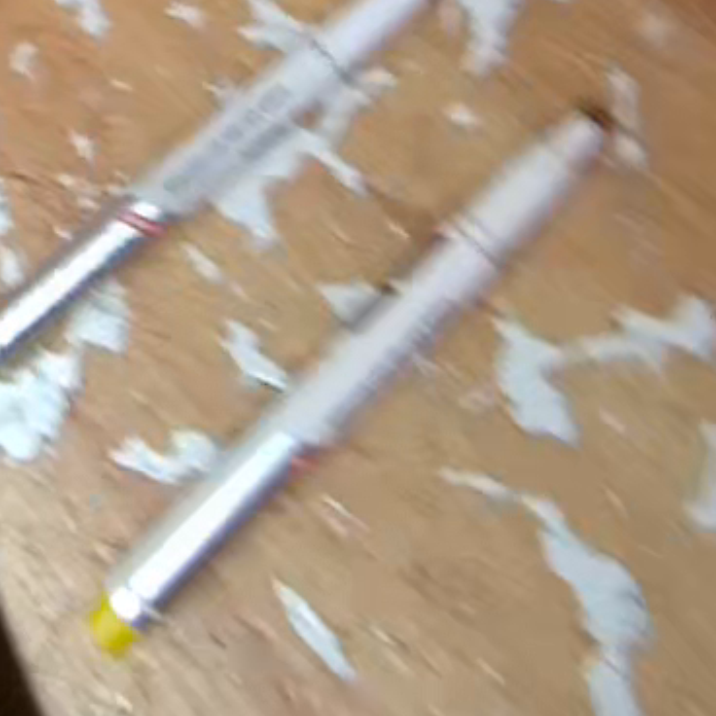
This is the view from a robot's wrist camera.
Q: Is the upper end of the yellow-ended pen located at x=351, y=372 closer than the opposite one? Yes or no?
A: Yes.
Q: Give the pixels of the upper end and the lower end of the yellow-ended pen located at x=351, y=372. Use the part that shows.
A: x=602, y=116 and x=95, y=632
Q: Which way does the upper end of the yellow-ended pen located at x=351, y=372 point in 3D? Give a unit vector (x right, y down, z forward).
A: x=0.72, y=-0.68, z=-0.18
